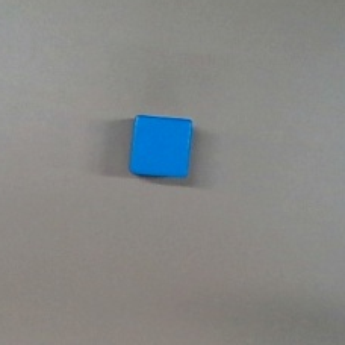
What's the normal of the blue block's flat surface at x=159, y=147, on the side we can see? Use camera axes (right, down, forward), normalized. (0.09, 0.04, -1.00)
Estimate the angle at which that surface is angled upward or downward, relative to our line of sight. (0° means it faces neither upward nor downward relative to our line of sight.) 0°.
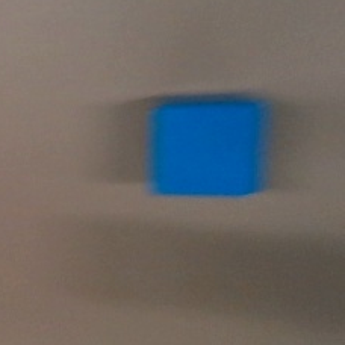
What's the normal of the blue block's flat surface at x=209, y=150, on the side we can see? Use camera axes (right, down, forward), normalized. (0.02, 0.24, -0.97)
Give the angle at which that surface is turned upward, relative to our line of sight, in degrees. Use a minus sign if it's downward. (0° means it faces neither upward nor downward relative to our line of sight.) -12
